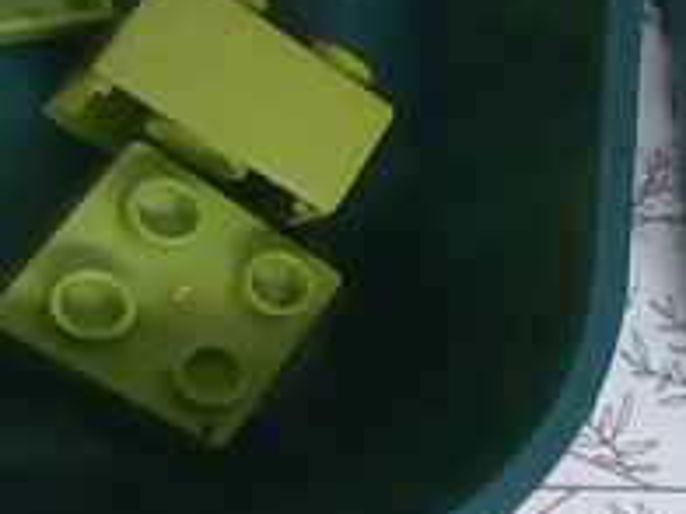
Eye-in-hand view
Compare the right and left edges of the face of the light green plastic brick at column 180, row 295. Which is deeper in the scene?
The right edge.

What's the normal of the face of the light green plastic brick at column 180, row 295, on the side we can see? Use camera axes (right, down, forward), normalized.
[0.29, -0.12, -0.95]

